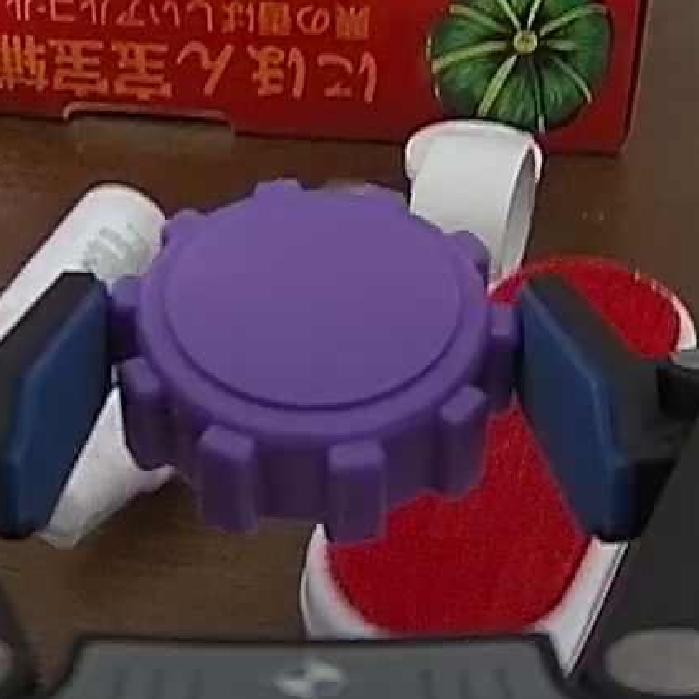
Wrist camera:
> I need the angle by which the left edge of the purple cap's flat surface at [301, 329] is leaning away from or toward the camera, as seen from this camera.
0°.
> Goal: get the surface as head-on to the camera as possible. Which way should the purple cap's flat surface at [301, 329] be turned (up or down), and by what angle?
Turn it down by 40°.
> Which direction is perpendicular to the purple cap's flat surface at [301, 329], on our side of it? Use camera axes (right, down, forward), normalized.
x=0.03, y=-0.64, z=-0.77
